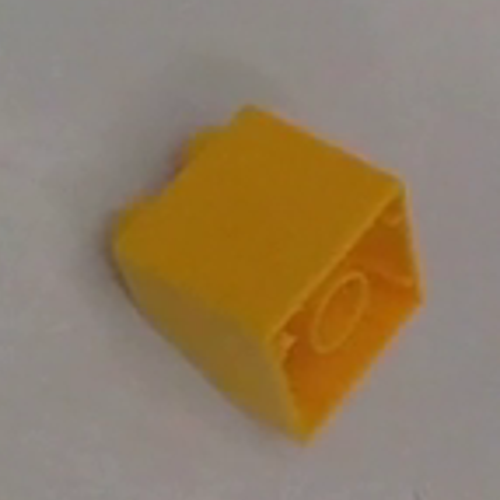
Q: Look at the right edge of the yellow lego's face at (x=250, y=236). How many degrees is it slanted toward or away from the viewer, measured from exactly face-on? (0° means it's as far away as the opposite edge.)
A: 17 degrees toward the viewer
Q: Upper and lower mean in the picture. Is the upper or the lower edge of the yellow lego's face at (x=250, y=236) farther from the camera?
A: The upper edge
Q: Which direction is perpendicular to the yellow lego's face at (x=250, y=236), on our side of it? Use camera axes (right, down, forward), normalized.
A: x=-0.23, y=-0.57, z=-0.78
